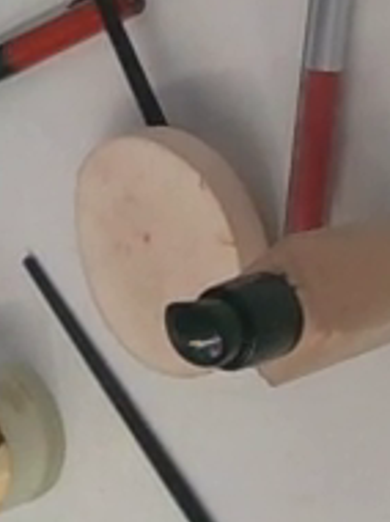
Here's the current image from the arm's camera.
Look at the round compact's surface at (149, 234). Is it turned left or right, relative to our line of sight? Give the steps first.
Normal (right, down, forward): (-0.71, 0.30, -0.64)
Result: Left.
